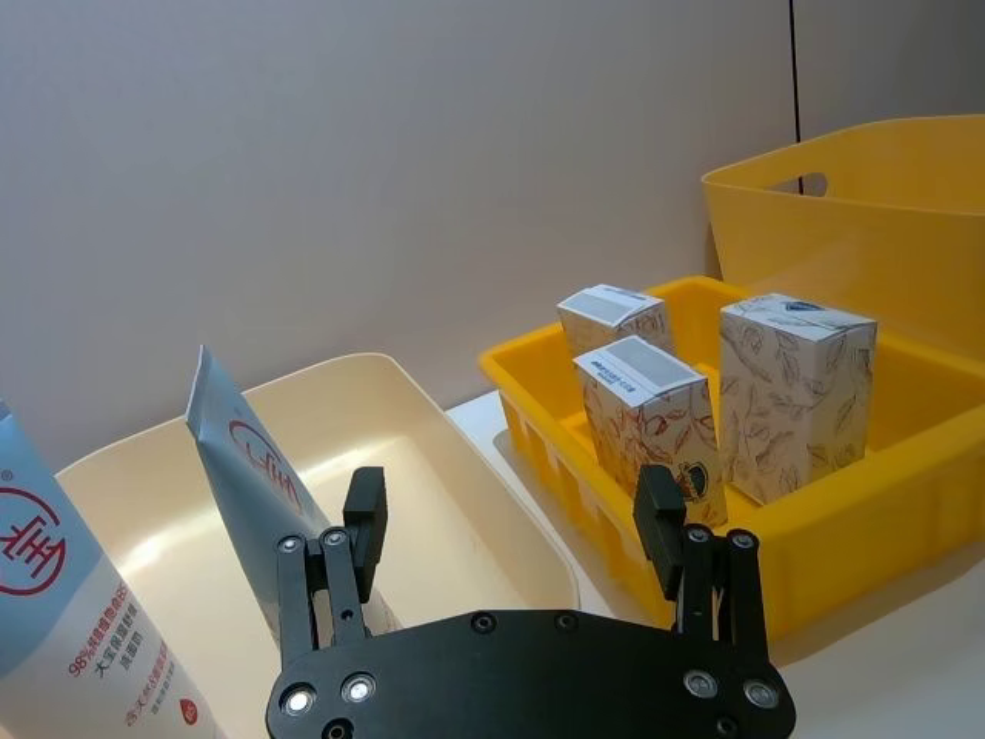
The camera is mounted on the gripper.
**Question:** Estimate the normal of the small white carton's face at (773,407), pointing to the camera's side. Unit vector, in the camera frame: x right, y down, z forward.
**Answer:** x=-0.93, y=0.26, z=-0.26

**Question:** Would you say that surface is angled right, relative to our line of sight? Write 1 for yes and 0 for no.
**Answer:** 0

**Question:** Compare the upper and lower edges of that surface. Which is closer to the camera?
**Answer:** The upper edge

